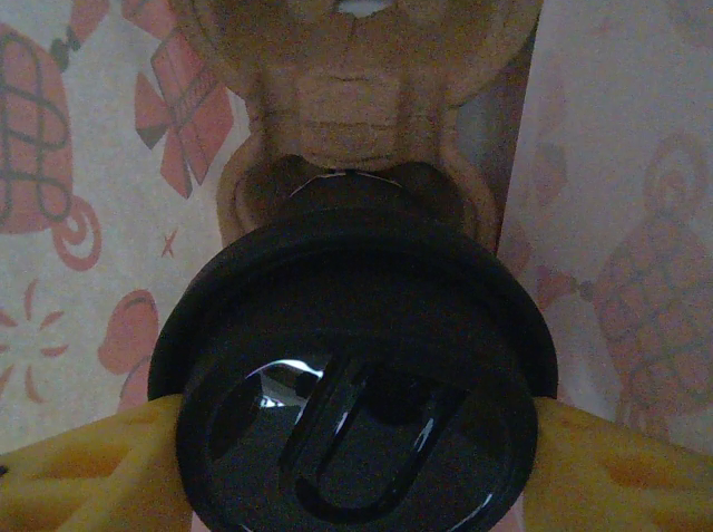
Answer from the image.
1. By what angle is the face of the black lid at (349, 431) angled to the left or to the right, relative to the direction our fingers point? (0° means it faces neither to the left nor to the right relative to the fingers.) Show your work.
Normal (right, down, forward): [0.02, 0.41, -0.91]
Fingers: [0.01, -0.45, 0.89]
Result: 2° right
